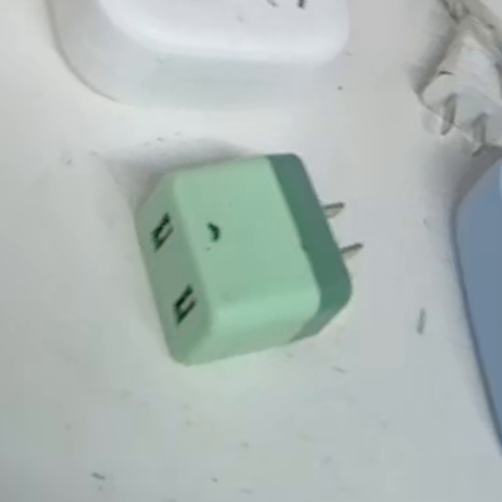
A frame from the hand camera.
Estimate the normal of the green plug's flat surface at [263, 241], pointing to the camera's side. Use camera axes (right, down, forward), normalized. [0.43, -0.43, -0.79]
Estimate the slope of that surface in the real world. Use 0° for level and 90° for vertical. 3 deg
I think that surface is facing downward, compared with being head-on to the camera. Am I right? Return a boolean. False
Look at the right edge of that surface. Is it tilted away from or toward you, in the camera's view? Away
